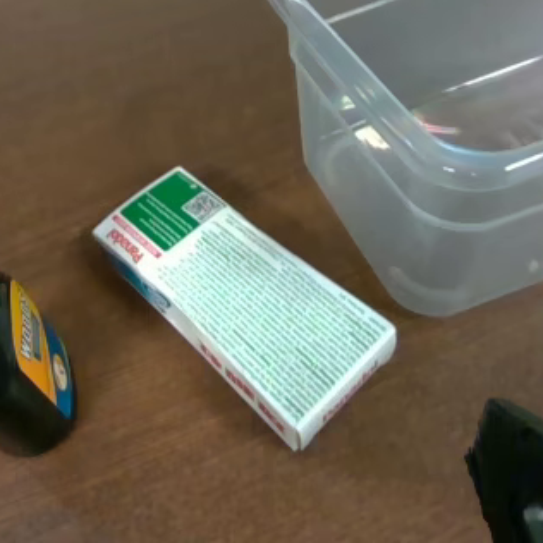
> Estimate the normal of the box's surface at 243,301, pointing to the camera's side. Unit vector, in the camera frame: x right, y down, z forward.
[-0.07, -0.49, -0.87]
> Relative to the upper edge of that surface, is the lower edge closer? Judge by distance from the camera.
Yes
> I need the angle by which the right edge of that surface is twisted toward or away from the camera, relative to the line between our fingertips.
10 degrees toward the camera
